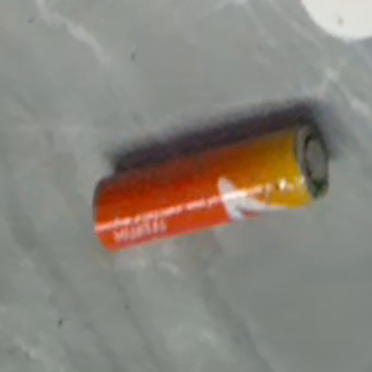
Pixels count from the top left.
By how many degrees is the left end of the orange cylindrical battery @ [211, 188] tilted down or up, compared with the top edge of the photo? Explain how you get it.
Ends: left [92, 218]; right [327, 159]
Result: 14 degrees down.
